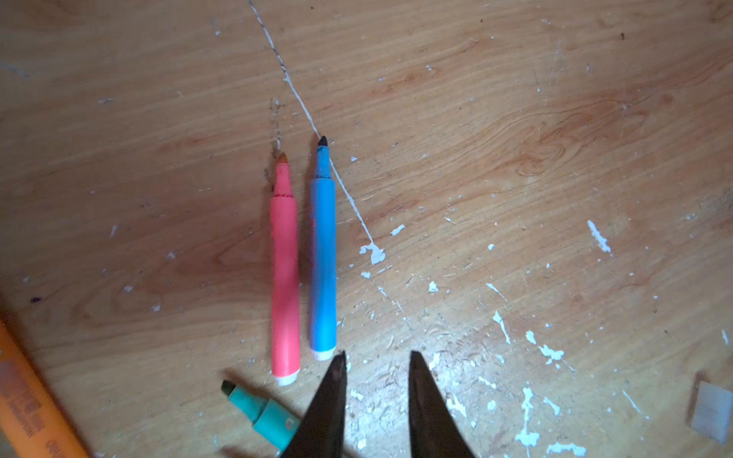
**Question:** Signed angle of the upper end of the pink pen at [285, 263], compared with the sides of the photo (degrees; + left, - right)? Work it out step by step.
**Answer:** Ends: upper [283, 153]; lower [287, 385]
Result: 1

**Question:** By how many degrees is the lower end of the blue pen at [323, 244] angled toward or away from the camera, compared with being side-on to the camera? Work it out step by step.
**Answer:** Ends: lower [323, 360]; upper [323, 136]
Axis, upper to lower (right, down, forward): (0.01, 1.00, -0.05)
Result: 0°.

